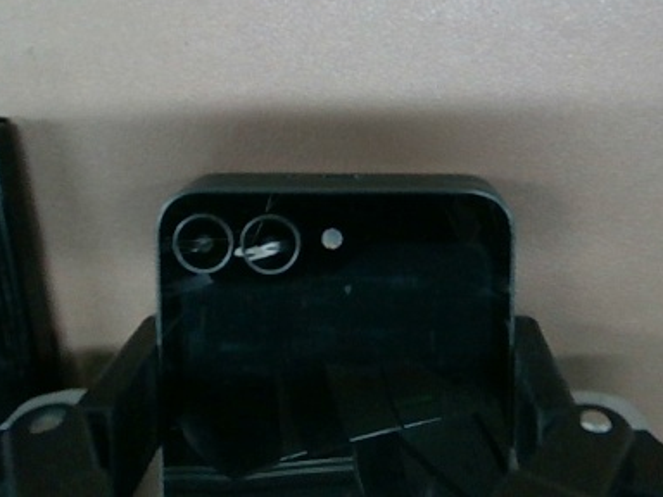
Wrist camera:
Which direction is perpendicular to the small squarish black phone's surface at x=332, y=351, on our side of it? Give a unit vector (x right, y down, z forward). [-0.06, 0.29, -0.95]
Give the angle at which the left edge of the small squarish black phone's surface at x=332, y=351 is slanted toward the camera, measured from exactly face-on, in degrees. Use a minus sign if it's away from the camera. -3
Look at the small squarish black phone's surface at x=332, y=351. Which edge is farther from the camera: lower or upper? the lower edge
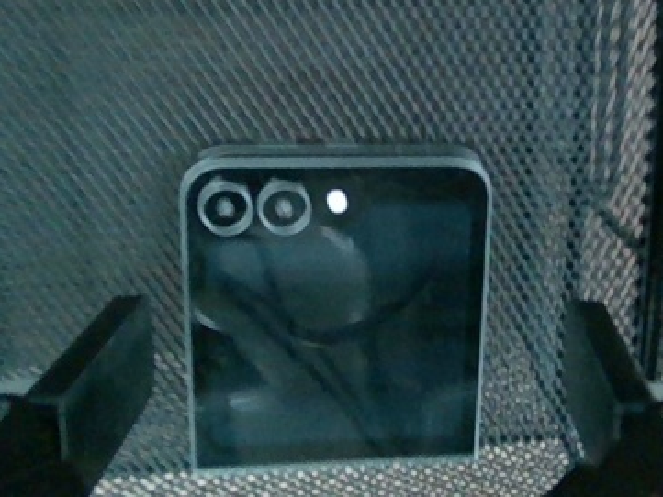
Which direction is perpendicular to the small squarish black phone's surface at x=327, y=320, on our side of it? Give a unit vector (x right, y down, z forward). [0.01, 0.45, -0.90]
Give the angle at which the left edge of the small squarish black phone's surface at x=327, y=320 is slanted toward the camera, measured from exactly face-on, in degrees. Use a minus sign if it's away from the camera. 1
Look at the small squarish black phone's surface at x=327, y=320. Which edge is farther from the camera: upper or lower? the lower edge
